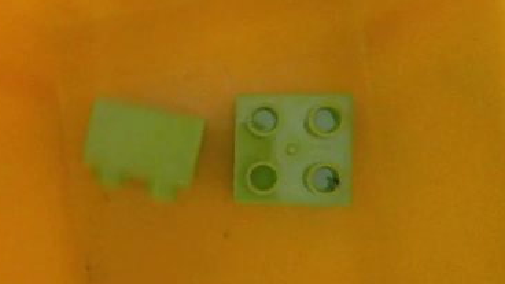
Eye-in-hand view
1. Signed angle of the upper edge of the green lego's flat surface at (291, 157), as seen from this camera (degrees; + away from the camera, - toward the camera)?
0
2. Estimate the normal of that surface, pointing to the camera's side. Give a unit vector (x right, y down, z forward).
[-0.02, -0.02, -1.00]
